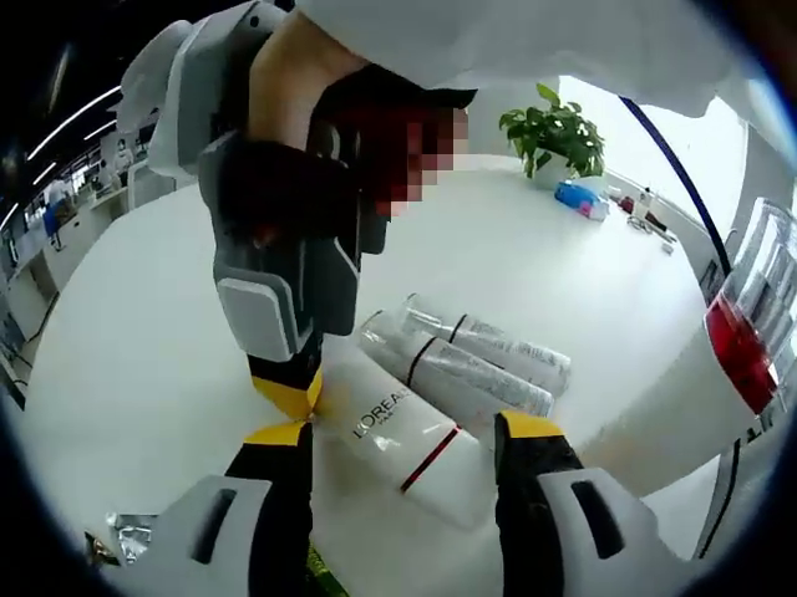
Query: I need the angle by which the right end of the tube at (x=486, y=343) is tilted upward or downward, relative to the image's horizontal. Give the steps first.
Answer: Ends: right (x=570, y=379); left (x=402, y=306)
Result: Downward by 24 degrees.
